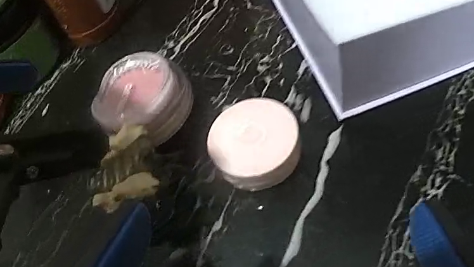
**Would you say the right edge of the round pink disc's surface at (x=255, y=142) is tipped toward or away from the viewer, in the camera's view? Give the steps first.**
Normal (right, down, forward): (-0.26, -0.54, -0.80)
Result: Toward the viewer.

